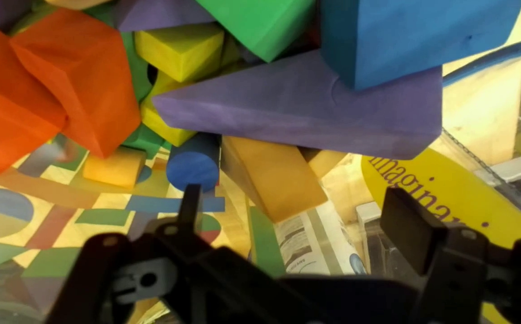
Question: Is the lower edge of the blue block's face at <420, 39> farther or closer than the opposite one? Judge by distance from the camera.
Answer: Farther

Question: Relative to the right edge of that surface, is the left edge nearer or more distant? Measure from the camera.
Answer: Nearer

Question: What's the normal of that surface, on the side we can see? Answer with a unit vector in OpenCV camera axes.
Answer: (0.26, 0.68, -0.68)

